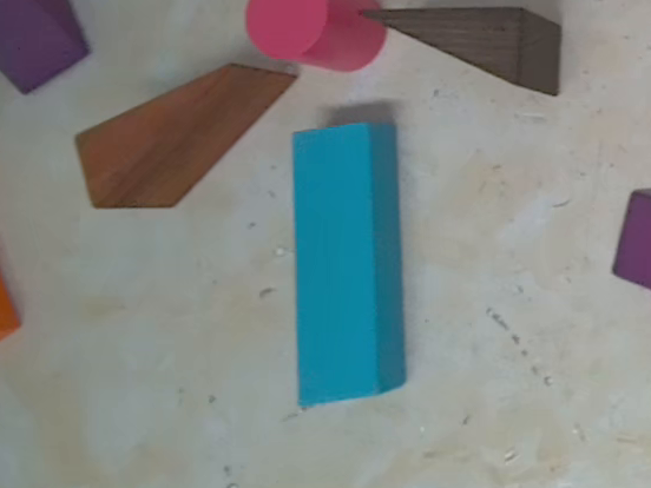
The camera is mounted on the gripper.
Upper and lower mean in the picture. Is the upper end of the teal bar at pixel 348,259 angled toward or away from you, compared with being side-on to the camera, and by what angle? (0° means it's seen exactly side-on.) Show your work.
Ends: upper 343,125; lower 354,399
Axis, lower to upper (right, down, forward): x=-0.08, y=-1.00, z=0.04
Result: 1 degree away from me
